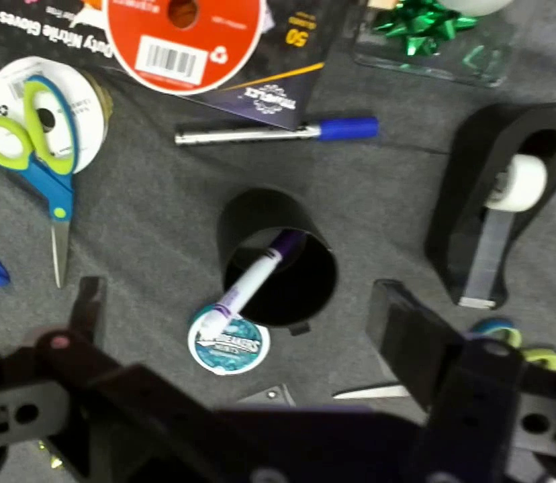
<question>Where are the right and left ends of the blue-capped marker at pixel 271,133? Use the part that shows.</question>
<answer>378,127 and 174,139</answer>
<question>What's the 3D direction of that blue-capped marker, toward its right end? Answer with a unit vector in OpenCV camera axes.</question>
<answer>x=0.99, y=-0.04, z=0.15</answer>
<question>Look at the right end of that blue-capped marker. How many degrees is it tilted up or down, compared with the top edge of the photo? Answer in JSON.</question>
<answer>{"direction": "up", "degrees": 3}</answer>
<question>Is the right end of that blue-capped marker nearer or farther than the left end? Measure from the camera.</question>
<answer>Farther.</answer>
